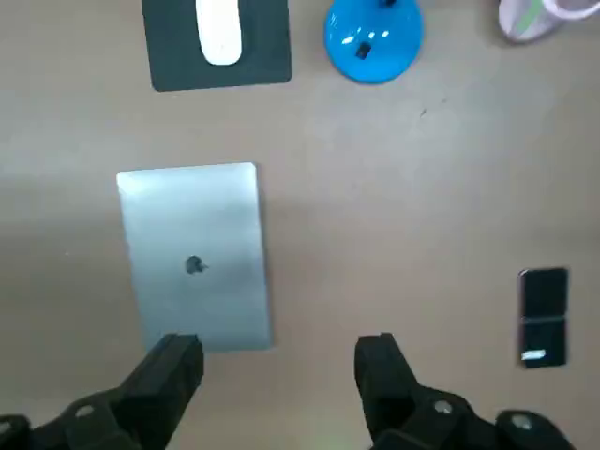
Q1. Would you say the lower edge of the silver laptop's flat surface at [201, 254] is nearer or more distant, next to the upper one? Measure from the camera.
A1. More distant.

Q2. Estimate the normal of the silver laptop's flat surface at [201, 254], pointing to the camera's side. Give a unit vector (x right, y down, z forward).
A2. [-0.02, 0.17, -0.99]

